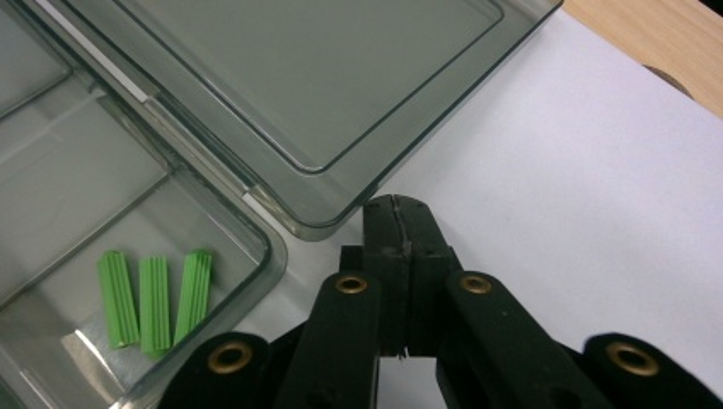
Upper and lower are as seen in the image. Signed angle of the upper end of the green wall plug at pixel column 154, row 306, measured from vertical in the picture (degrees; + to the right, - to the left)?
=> -1
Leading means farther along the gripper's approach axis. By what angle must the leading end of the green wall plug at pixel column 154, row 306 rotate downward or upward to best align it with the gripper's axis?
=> turn it downward by 56 degrees
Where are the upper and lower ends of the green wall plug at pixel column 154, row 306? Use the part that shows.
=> column 153, row 257 and column 155, row 357
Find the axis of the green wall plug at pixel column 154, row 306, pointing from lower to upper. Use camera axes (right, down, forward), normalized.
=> x=-0.16, y=-0.95, z=0.27
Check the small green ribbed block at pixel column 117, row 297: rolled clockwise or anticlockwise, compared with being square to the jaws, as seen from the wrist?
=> anticlockwise
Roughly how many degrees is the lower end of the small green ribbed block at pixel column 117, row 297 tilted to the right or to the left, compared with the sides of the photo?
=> to the right by 10 degrees
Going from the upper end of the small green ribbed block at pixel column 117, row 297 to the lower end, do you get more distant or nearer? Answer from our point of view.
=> nearer
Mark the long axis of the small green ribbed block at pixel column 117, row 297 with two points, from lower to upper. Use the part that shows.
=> column 126, row 345 and column 109, row 251
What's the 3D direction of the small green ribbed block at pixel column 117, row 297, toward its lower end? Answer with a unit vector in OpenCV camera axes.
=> x=0.36, y=0.89, z=-0.28
